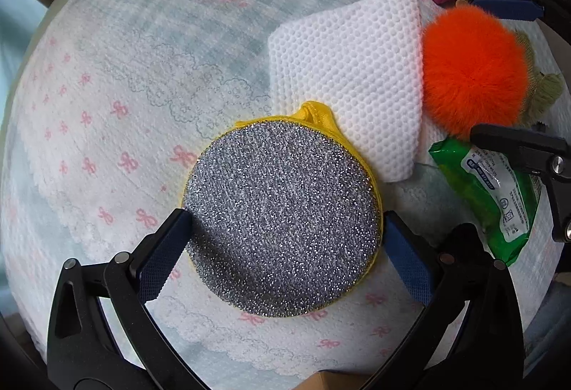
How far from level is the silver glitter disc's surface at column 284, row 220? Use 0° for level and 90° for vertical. 6°.
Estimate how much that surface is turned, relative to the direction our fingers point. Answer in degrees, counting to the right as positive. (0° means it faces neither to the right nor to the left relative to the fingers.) -8
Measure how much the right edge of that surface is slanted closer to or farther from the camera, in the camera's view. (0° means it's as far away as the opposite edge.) 7° closer.
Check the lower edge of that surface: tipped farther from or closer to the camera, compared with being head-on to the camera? Farther.
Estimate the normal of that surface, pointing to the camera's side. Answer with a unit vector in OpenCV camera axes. x=-0.12, y=0.12, z=-0.99
